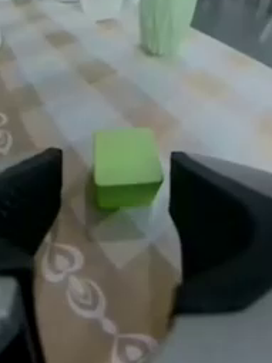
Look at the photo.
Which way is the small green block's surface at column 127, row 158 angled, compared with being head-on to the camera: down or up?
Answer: up
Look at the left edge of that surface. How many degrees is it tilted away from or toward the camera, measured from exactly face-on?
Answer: 6 degrees toward
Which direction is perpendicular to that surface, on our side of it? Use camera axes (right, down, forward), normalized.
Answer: x=0.13, y=-0.41, z=-0.90
